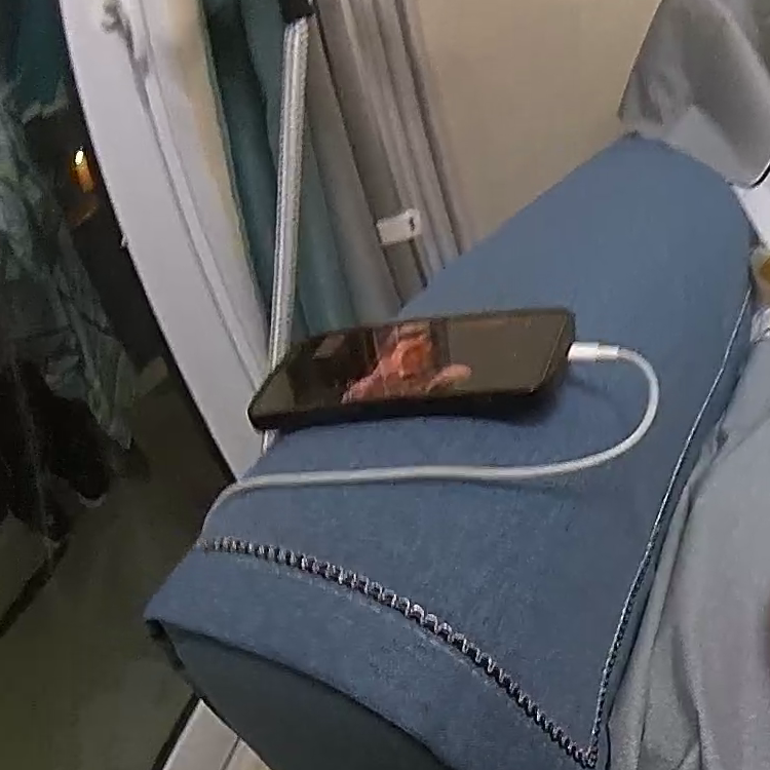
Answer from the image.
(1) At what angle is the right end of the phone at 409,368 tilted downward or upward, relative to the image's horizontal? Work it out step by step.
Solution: Ends: right 575,351; left 246,395
Result: Up by 8°
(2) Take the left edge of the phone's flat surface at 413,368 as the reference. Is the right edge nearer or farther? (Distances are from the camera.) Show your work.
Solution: Normal (right, down, forward): [-0.29, -0.82, -0.50]
Result: Nearer
